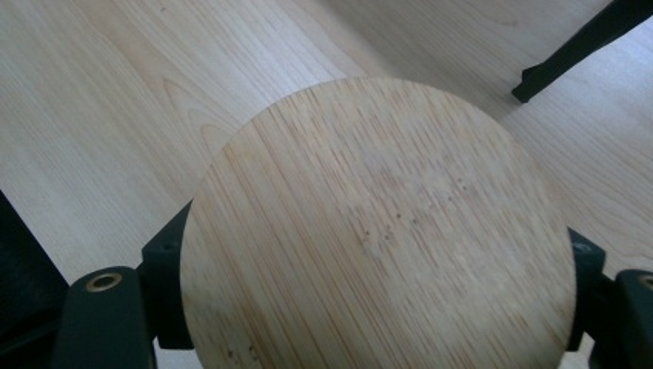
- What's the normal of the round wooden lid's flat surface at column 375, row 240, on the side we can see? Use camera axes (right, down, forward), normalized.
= x=-0.01, y=-0.16, z=-0.99
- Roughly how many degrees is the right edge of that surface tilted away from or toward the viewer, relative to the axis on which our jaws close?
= 1° toward.
